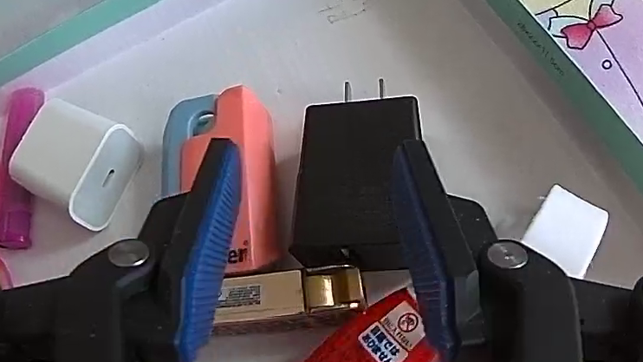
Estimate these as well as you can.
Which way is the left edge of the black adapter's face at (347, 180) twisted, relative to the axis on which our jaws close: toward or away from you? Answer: away from me
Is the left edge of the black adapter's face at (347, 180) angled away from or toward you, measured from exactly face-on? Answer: away from me
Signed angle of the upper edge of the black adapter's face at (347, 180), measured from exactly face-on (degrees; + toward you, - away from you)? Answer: -25
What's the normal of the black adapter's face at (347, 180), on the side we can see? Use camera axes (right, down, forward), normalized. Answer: x=-0.22, y=-0.42, z=-0.88
